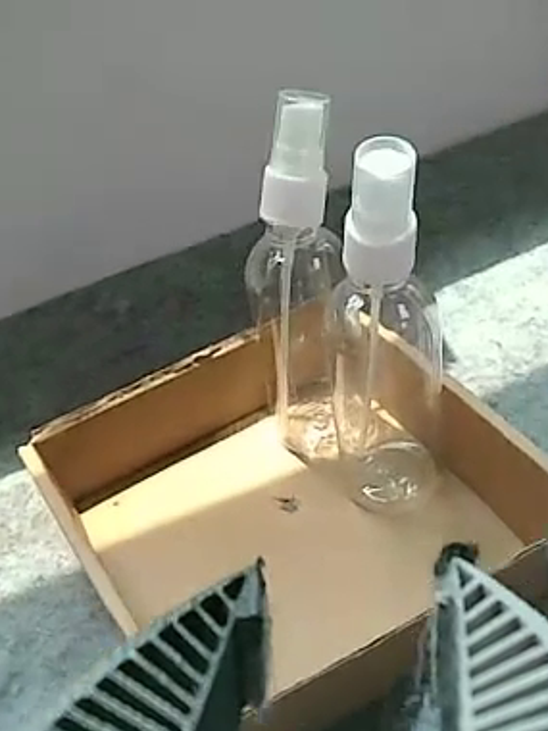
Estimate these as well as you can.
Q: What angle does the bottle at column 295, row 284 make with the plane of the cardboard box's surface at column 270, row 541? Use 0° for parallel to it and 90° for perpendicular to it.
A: 82 deg
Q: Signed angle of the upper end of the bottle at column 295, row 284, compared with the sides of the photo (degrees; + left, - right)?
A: 1
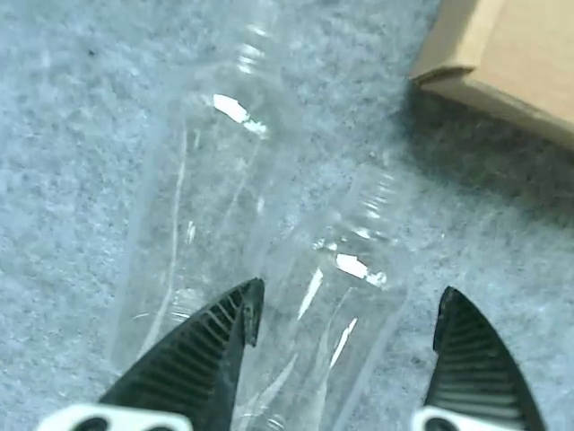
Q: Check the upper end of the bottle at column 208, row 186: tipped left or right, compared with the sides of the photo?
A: Right
